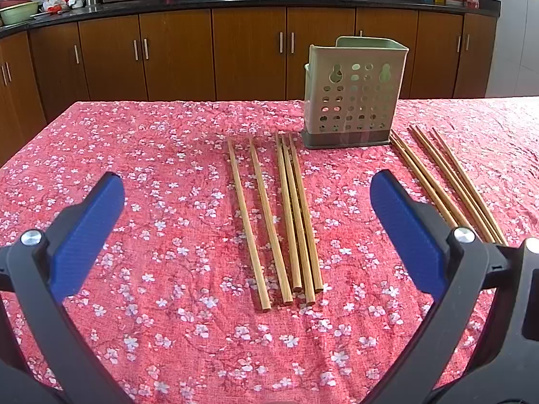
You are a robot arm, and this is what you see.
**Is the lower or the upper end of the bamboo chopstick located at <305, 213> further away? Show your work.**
Ends: upper <289, 134>; lower <319, 292>
Axis, lower to upper (right, down, forward): (-0.04, -0.67, 0.74)
Result: The upper end.

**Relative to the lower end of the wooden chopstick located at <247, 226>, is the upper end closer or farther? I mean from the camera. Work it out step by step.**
Ends: upper <228, 139>; lower <267, 310>
Axis, lower to upper (right, down, forward): (-0.22, -0.65, 0.73)
Result: Farther.

